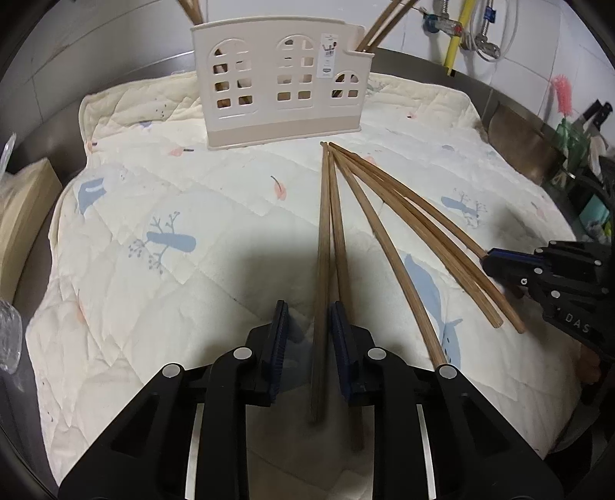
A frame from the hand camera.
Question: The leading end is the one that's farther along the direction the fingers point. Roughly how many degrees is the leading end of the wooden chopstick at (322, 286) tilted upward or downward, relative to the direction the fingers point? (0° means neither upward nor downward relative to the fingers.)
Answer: 37° up

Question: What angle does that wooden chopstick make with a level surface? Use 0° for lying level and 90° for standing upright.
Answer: 0°

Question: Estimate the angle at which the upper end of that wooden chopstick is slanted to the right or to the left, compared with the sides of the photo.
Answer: 2° right

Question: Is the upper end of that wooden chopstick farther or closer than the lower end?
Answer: farther

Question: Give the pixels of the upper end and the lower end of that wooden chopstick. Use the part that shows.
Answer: (325, 147) and (316, 422)

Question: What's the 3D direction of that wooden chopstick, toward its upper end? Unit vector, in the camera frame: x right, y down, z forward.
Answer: (0.06, -0.80, 0.60)

